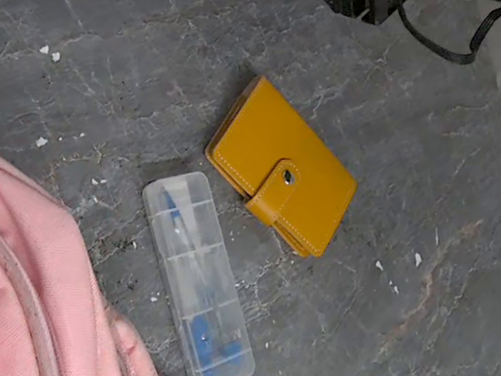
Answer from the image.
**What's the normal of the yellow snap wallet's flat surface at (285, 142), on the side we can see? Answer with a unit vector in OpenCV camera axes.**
(0.53, -0.22, -0.82)

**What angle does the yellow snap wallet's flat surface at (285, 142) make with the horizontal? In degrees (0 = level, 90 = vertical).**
5°

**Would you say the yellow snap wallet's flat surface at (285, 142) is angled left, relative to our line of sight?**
nope

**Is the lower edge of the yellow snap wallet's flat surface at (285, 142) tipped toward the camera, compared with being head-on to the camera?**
yep

